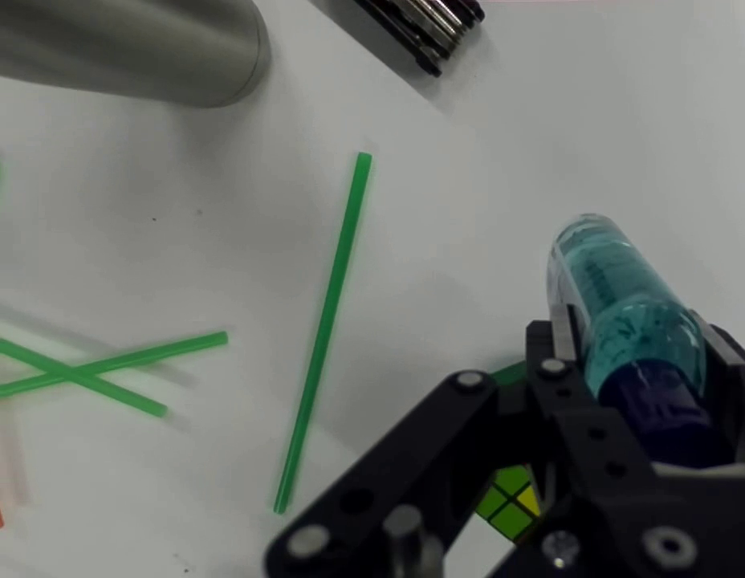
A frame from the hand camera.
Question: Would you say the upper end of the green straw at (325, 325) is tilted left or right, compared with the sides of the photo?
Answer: right

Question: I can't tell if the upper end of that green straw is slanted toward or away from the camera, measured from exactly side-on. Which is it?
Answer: toward

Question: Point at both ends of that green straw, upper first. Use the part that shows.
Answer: (367, 153) and (280, 513)

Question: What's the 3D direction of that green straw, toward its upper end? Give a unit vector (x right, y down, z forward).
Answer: [0.23, -0.92, -0.31]

